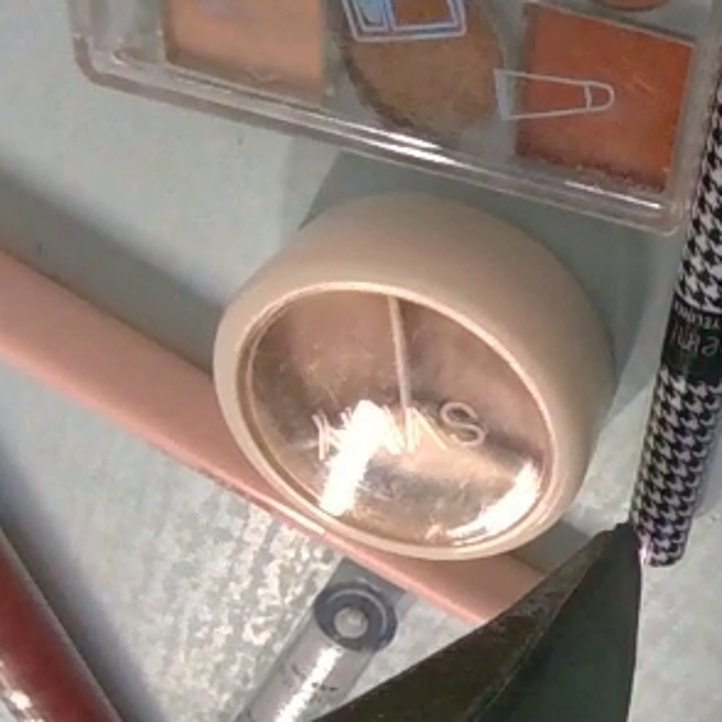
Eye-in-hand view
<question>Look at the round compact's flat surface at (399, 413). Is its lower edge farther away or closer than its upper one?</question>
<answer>farther away</answer>
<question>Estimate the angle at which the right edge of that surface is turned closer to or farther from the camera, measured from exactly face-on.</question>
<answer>closer to the camera by 25°</answer>
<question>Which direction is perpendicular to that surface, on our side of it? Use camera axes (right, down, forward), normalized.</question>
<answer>(-0.39, 0.49, -0.78)</answer>
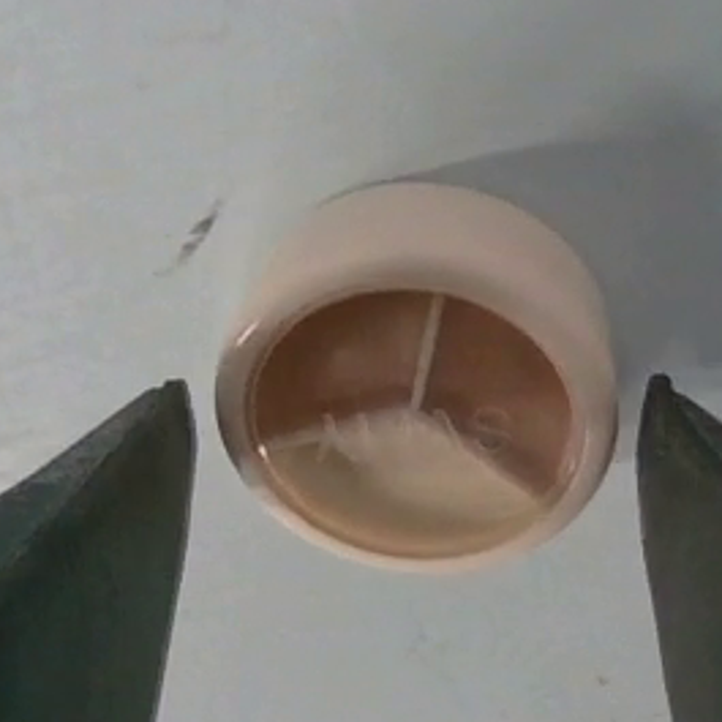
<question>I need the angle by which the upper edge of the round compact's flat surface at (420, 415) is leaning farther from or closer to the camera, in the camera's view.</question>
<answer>closer to the camera by 33°</answer>
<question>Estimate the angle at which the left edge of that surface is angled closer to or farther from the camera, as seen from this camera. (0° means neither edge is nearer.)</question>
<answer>farther from the camera by 7°</answer>
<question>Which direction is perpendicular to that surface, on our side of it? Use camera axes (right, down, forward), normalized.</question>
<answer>(-0.15, 0.50, -0.85)</answer>
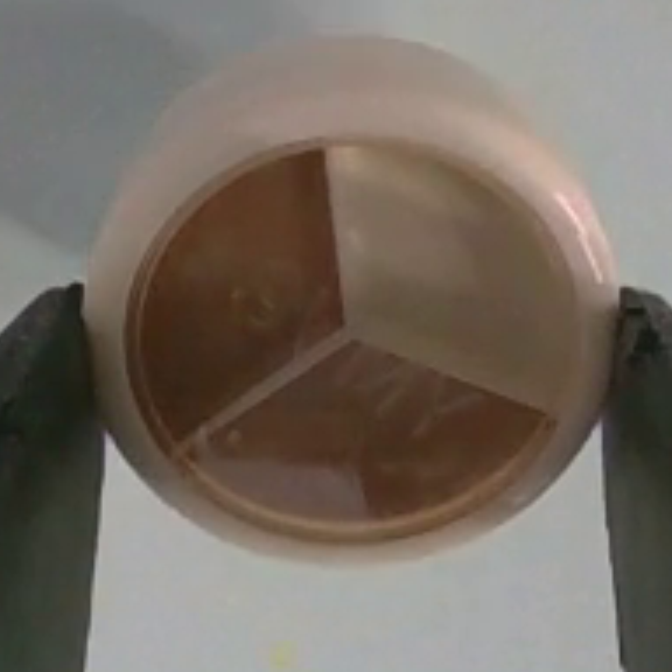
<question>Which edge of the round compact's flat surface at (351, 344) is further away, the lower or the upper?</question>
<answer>the lower edge</answer>
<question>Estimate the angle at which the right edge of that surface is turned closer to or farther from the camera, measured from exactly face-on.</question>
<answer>0°</answer>
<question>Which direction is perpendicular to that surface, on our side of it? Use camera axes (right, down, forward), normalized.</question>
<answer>(-0.02, 0.29, -0.96)</answer>
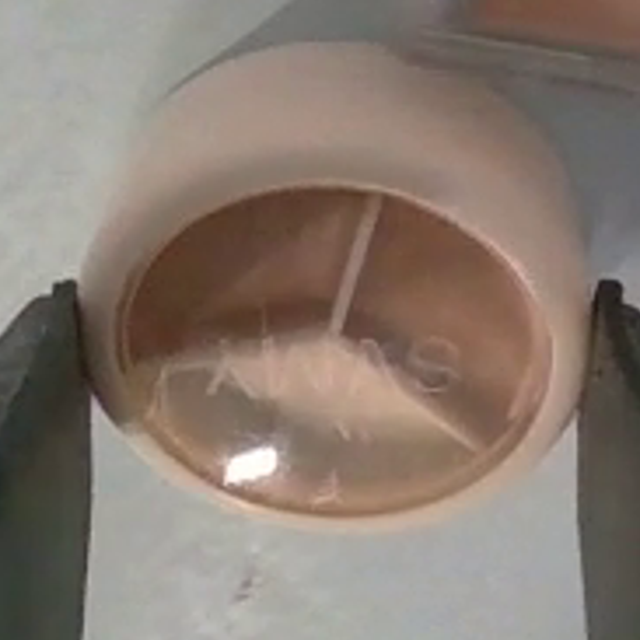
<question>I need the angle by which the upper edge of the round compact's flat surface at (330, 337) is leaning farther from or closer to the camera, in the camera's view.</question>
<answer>closer to the camera by 27°</answer>
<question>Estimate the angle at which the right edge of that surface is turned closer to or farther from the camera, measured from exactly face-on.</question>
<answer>closer to the camera by 3°</answer>
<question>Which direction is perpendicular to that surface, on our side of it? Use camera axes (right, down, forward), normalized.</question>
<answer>(-0.06, 0.44, -0.90)</answer>
